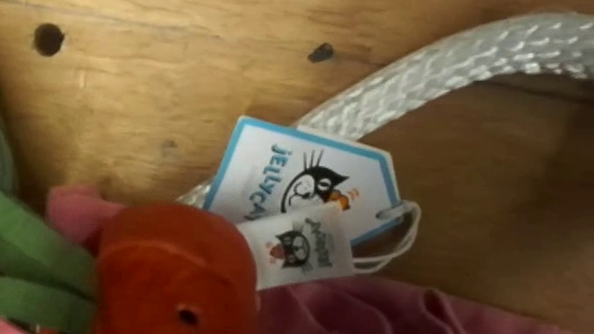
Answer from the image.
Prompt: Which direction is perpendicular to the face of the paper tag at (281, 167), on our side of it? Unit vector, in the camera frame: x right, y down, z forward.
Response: [0.28, 0.29, -0.92]

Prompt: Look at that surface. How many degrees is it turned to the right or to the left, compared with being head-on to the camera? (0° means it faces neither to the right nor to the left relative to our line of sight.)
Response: 16° right

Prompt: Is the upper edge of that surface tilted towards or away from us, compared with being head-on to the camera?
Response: Towards

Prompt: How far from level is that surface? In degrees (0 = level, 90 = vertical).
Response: 17°

